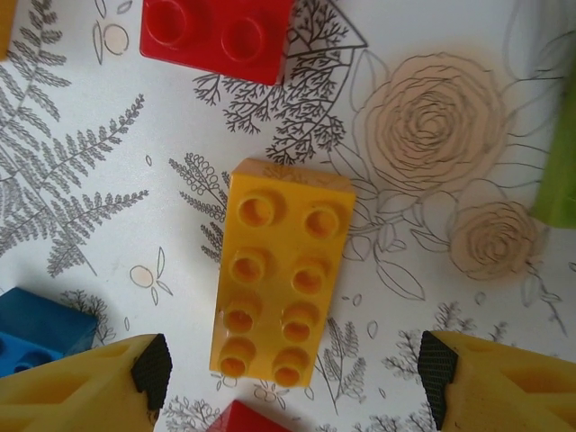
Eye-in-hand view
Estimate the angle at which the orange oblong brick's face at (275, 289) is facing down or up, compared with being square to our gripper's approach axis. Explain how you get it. Normal (right, down, forward): (-0.04, 0.33, -0.94)
Fingers: (0.00, -0.42, 0.91)
Result: Up by 6°.
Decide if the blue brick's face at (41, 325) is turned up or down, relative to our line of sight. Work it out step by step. Normal (right, down, forward): (0.38, -0.86, -0.33)
Result: Up.
